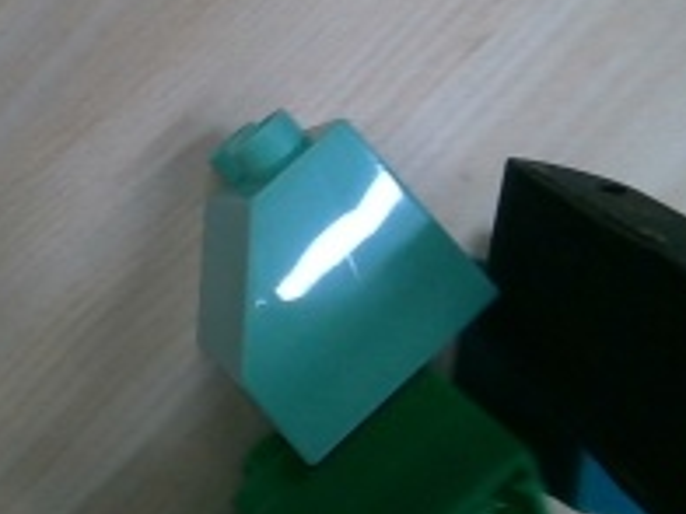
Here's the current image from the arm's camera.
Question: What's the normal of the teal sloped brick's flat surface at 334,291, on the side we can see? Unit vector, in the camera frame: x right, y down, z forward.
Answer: [0.32, 0.06, -0.94]

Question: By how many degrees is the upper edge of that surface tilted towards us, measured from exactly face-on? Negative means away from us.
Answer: 6

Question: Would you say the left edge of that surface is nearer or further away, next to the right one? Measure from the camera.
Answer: Nearer

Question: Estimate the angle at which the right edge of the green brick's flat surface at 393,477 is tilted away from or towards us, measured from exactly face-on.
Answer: 8° towards

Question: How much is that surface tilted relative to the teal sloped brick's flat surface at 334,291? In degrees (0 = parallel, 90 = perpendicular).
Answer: 37°

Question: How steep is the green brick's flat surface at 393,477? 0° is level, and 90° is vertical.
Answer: 38°

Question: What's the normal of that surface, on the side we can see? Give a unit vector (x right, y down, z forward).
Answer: [-0.19, -0.32, -0.93]

